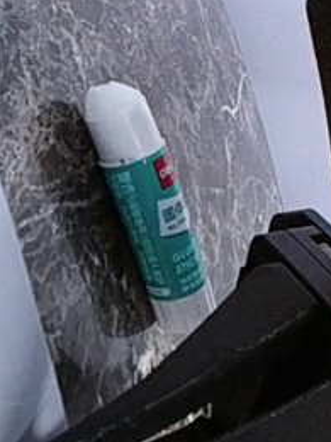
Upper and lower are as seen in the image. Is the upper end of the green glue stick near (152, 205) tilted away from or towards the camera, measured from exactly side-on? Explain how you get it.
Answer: Ends: upper (106, 82); lower (189, 332)
Axis, lower to upper (right, down, forward): (-0.28, -0.89, -0.35)
Result: towards
